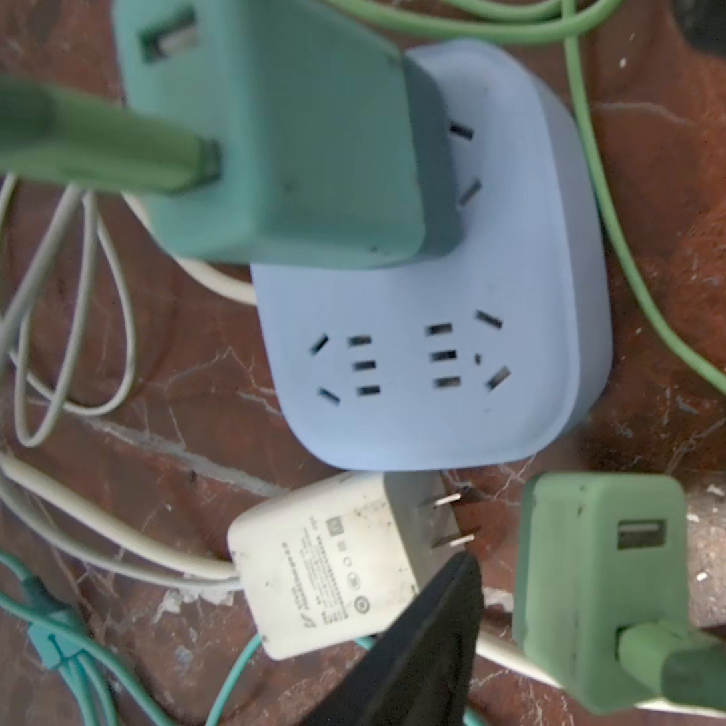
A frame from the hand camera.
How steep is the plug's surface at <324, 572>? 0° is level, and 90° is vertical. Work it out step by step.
Normal (right, down, forward): x=-0.63, y=0.14, z=-0.76
Up: x=-0.71, y=0.17, z=-0.69
Result: 6°
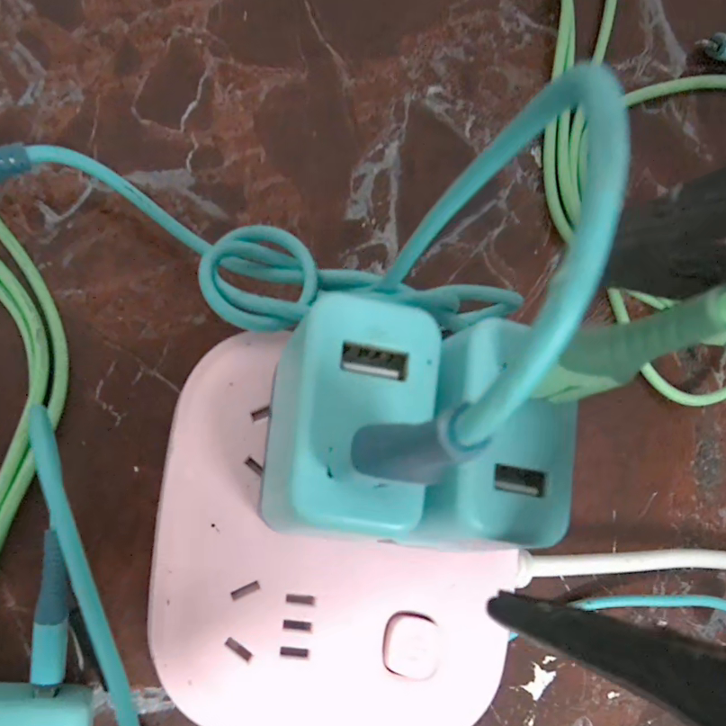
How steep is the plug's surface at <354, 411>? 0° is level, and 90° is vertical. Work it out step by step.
Normal (right, down, forward): x=0.31, y=-0.24, z=-0.92
Up: x=0.34, y=-0.24, z=-0.91
Result: 2°
